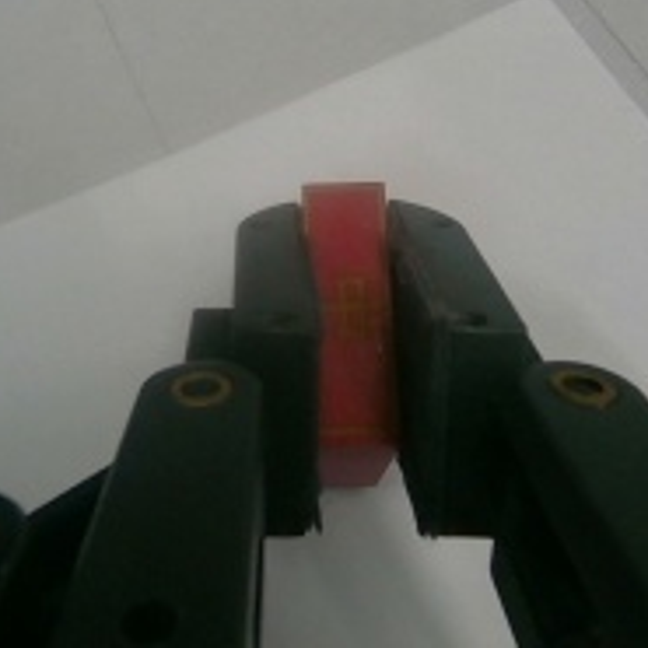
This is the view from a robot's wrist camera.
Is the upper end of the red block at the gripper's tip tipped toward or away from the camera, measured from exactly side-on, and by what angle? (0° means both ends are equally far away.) away from the camera by 21 degrees
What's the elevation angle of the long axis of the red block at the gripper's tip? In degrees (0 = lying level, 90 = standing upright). 4 degrees
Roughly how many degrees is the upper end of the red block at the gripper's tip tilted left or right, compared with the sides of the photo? left by 3 degrees
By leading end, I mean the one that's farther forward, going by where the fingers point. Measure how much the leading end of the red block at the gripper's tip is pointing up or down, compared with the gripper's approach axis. up by 44 degrees
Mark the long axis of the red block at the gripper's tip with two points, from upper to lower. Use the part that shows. (345,185) and (361,485)
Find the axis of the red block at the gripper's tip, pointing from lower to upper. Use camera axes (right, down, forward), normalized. (-0.03, -0.93, 0.35)
